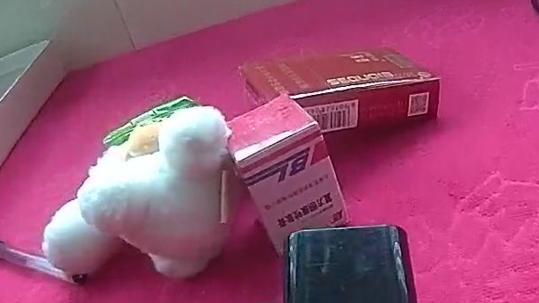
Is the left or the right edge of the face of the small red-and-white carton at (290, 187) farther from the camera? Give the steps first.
Normal (right, down, forward): (0.33, 0.41, -0.85)
Result: the right edge

